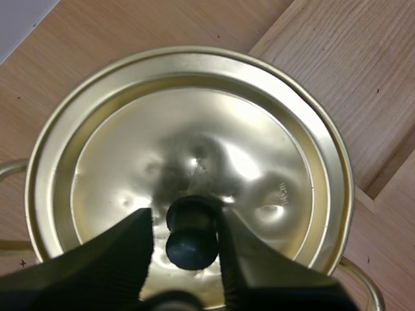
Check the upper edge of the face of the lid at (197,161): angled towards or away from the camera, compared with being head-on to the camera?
Towards.
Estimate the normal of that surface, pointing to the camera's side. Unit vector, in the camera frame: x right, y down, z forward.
x=0.03, y=0.16, z=-0.99
